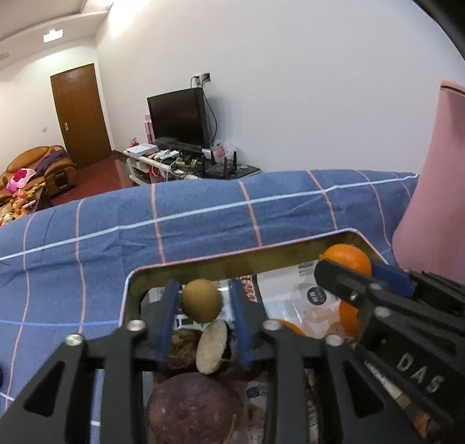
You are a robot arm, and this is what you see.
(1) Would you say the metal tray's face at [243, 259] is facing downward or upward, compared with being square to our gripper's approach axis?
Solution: Down.
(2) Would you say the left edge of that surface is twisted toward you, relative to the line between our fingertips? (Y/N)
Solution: Y
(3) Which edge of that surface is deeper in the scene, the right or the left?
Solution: Right.
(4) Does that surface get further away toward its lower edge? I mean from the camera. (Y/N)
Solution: Y
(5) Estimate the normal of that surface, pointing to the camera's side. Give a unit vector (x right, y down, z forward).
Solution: [0.25, 0.64, -0.72]
